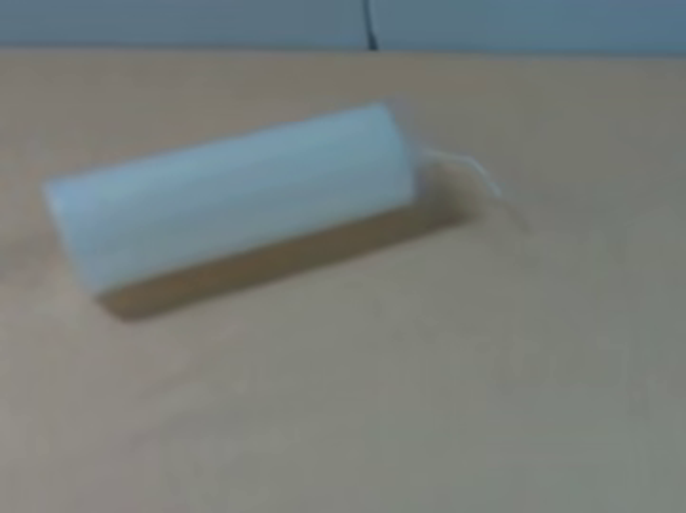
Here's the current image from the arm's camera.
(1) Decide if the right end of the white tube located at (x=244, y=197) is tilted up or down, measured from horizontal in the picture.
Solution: Up.
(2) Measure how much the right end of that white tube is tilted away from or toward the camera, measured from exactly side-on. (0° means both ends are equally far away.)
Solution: Away by 6°.
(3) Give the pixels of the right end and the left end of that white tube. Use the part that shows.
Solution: (x=411, y=150) and (x=65, y=247)
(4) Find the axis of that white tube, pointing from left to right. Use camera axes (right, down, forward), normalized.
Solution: (0.94, -0.31, 0.17)
